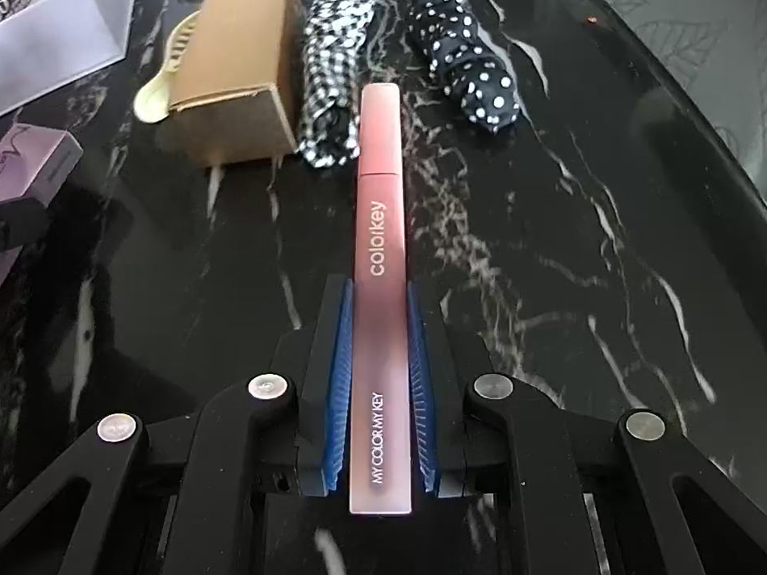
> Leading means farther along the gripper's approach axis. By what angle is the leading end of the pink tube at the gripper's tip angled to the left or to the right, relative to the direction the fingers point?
1 deg to the right
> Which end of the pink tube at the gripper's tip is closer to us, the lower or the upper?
the lower end
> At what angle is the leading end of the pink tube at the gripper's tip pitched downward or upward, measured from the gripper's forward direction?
35 deg upward
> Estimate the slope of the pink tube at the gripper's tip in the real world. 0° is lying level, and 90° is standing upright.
0 deg
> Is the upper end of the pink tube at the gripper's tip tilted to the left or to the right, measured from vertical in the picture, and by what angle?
0 deg
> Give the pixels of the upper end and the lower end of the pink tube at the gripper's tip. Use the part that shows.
(382, 84) and (379, 514)
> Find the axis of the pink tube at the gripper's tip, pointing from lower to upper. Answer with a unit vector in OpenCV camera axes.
x=0.00, y=-0.90, z=0.43
